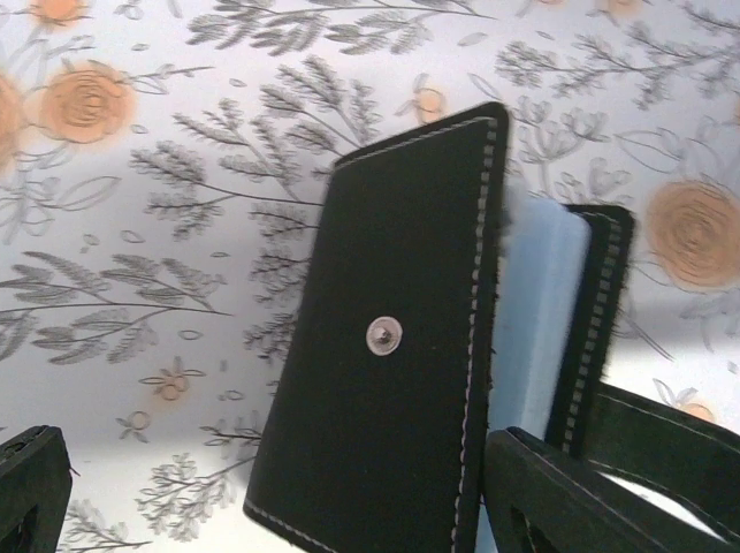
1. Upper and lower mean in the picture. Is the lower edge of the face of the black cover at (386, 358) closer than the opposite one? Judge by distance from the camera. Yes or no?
Yes.
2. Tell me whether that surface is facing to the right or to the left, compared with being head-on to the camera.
Left.
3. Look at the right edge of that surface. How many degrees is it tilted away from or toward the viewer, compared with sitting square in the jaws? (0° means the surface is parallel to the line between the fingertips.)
Toward by 47°.
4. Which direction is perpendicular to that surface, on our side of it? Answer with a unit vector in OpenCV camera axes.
(-0.62, -0.30, -0.73)
